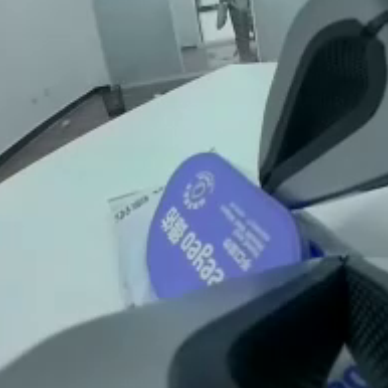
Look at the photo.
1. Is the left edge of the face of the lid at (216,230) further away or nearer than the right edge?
Further away
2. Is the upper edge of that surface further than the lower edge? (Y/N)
Y
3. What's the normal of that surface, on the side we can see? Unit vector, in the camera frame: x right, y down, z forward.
[-0.73, -0.30, -0.61]
